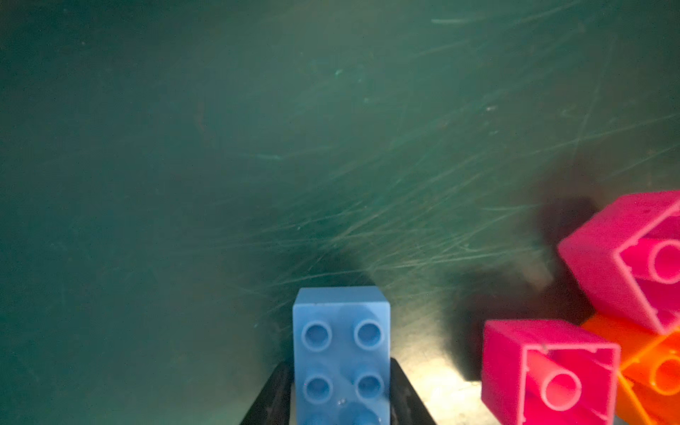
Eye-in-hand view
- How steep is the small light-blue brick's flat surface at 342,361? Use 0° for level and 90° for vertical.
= 5°
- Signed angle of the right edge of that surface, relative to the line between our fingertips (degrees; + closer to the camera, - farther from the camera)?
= -1
